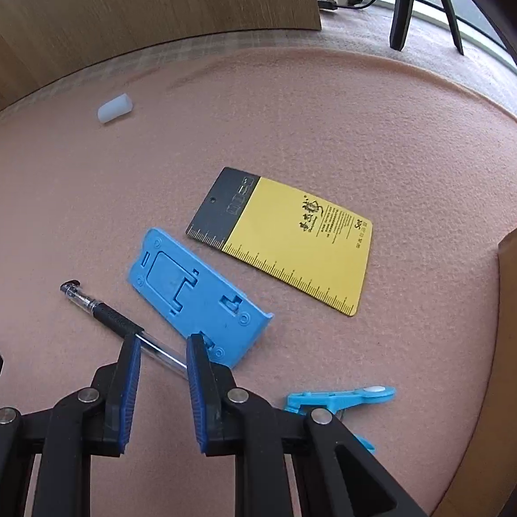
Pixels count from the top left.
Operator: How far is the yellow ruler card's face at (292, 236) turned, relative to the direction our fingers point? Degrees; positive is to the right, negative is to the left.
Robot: -26
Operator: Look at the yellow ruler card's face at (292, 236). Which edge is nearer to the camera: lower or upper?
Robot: lower
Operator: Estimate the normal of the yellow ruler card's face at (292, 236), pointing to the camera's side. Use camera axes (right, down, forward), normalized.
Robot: x=-0.06, y=-0.31, z=-0.95
